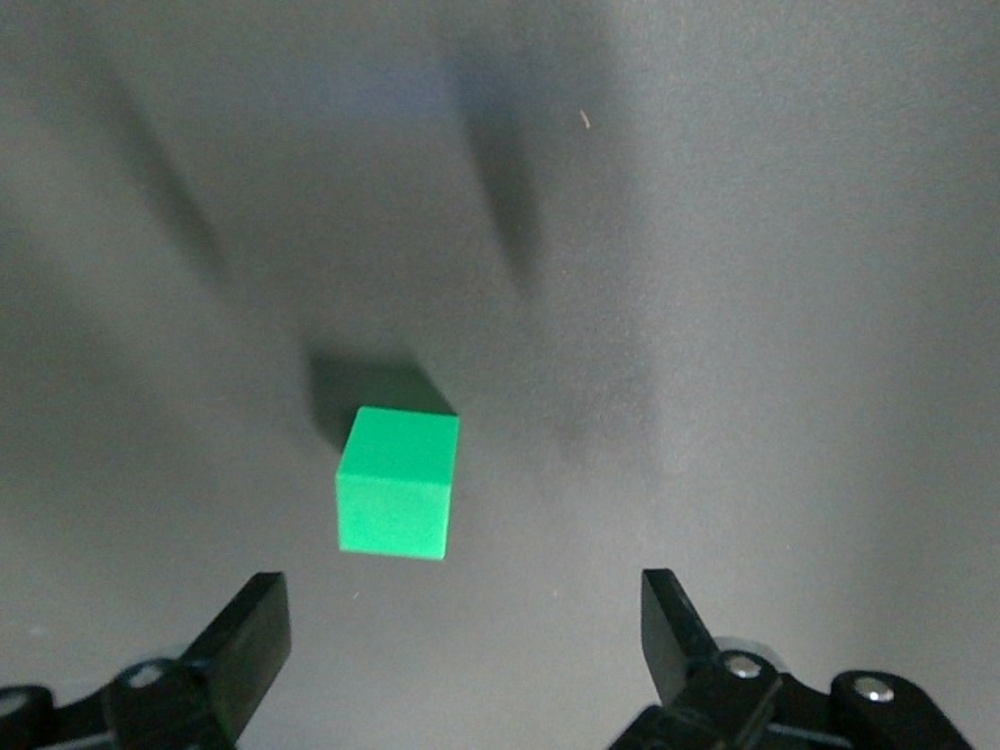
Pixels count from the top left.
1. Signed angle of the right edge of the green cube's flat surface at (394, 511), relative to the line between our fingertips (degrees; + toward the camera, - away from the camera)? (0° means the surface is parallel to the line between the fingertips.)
1
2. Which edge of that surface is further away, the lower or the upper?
the lower edge
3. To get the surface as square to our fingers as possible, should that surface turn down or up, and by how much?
turn it up by 26°
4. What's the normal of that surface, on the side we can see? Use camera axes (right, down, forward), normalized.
(-0.02, 0.50, -0.87)
